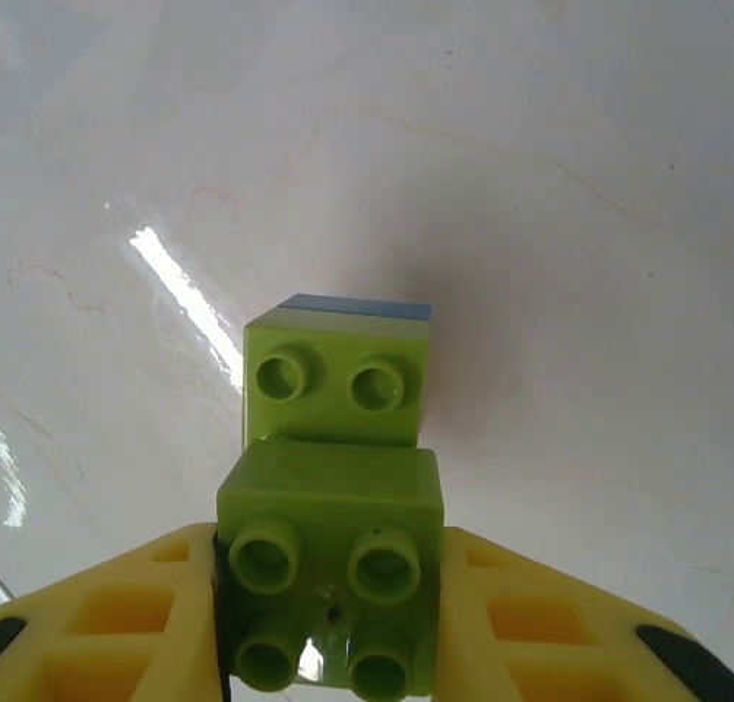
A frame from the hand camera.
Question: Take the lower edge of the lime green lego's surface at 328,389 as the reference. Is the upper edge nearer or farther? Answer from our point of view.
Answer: Nearer

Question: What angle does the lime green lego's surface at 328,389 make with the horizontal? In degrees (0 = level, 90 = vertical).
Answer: 6°

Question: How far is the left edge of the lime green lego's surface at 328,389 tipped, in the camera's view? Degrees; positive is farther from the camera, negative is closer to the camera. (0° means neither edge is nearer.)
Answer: 8

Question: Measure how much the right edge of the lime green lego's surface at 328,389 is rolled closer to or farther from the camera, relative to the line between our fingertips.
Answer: Closer by 8°

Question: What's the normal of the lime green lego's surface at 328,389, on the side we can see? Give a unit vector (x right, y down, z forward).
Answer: x=-0.06, y=0.15, z=-0.99

